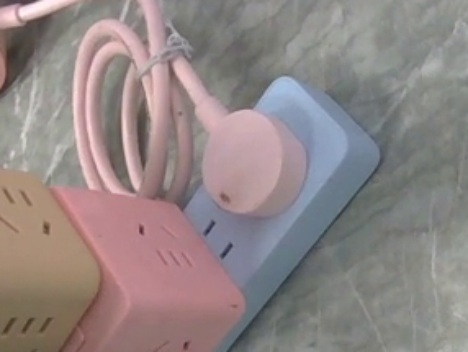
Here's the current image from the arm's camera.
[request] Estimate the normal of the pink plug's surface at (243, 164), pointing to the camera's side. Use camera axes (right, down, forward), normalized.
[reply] [-0.56, -0.05, -0.83]
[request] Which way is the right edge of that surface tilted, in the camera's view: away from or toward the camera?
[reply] Toward.
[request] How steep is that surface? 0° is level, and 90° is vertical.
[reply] 7°.
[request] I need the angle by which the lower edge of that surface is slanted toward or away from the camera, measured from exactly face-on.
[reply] 5° toward.
